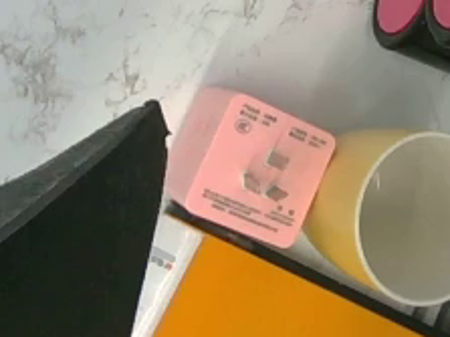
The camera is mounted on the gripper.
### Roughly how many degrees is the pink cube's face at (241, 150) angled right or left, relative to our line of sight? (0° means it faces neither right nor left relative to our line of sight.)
right by 16 degrees

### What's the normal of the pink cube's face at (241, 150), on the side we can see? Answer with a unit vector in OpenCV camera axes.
x=0.26, y=0.15, z=-0.95

